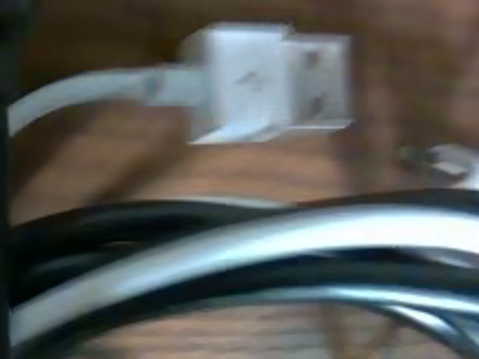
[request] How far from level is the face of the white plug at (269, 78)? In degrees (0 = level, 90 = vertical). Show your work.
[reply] Normal (right, down, forward): [0.71, 0.08, -0.70]
Up: [0.69, 0.23, -0.69]
Result: 9°
